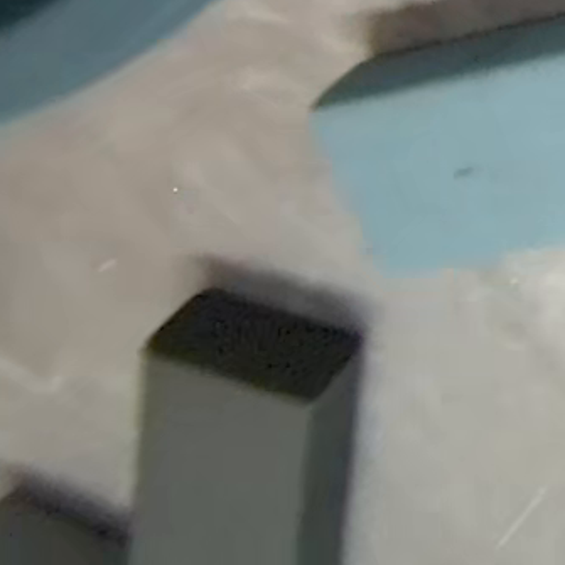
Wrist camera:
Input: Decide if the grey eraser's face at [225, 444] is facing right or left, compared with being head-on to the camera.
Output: left
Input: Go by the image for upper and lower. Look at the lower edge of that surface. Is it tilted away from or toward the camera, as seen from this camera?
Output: away
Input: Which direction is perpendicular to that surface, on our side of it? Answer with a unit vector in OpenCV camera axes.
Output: [-0.59, 0.60, -0.54]
